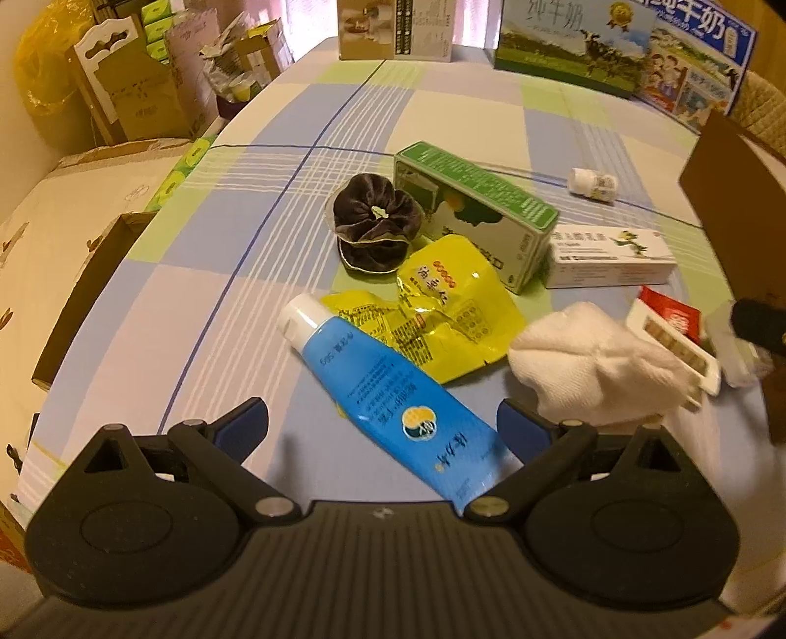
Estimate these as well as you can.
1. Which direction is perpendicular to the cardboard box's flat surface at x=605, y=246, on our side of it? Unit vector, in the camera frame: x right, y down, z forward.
[0.02, -0.53, -0.85]
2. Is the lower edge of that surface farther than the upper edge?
No.
